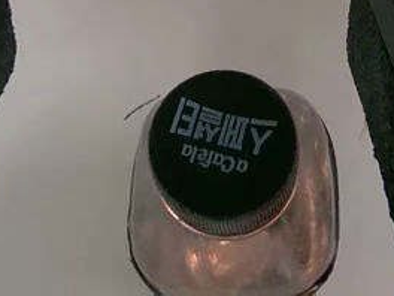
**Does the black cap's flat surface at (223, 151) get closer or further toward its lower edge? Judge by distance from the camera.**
closer

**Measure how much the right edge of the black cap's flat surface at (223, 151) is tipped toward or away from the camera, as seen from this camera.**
toward the camera by 5°

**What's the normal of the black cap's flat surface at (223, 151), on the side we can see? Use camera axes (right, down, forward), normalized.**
[-0.13, -0.24, -0.96]

